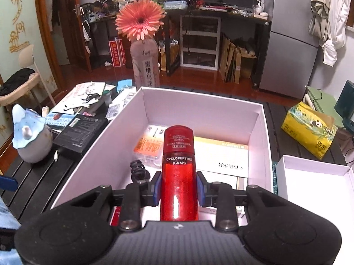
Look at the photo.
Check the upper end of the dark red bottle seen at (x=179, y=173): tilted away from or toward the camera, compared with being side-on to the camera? away
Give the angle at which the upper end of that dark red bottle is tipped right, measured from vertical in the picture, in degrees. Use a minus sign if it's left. 0
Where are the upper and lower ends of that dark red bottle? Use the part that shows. (x=179, y=125) and (x=178, y=220)
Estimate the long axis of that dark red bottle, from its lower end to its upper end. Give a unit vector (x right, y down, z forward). (0.01, -0.81, 0.58)
